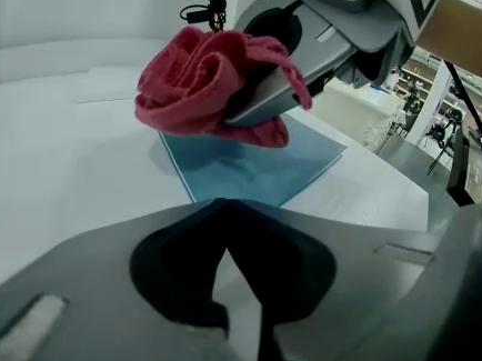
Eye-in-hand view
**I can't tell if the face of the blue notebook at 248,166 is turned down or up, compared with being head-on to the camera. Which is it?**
up

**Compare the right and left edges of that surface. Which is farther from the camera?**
right

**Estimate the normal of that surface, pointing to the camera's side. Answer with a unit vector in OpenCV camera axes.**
x=0.23, y=-0.63, z=-0.74

